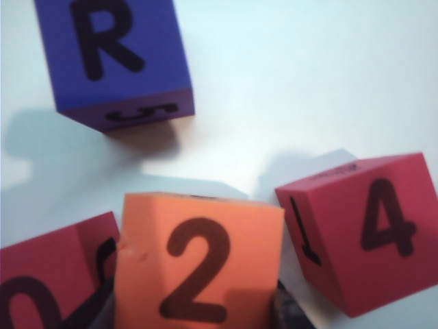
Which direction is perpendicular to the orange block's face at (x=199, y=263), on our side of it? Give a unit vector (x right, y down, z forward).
(0.06, -0.09, -0.99)
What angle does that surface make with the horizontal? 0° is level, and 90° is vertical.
3°
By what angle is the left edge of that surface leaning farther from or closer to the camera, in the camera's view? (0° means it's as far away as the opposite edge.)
0°
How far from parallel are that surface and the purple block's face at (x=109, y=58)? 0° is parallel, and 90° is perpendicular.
3°
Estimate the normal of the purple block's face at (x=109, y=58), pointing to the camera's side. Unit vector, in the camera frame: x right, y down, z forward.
(0.06, -0.03, -1.00)
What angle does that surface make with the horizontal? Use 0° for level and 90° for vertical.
1°
